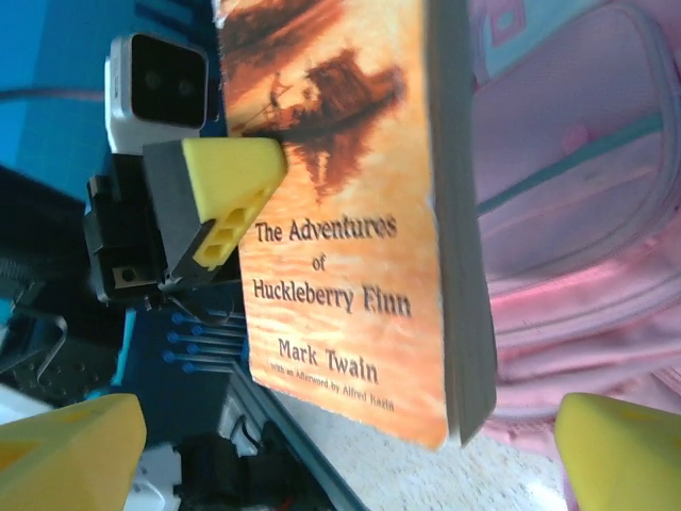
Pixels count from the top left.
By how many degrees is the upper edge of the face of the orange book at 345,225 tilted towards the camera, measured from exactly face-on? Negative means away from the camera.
3
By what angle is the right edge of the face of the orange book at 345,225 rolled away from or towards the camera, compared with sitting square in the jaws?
44 degrees towards the camera
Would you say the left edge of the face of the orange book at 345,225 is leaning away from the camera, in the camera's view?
Yes
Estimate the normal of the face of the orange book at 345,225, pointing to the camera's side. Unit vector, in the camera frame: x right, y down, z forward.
[-0.70, 0.09, -0.70]
